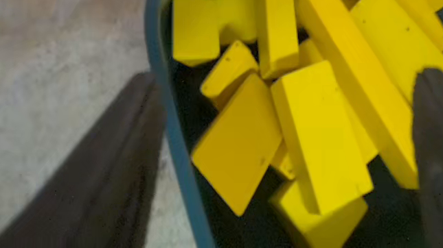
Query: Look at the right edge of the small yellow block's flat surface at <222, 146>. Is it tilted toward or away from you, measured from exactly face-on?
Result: away
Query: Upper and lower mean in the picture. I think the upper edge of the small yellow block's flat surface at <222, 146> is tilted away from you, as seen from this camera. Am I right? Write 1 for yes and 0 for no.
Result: 1
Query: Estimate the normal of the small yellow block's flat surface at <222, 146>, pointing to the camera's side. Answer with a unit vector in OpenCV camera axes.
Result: (0.51, -0.48, -0.72)
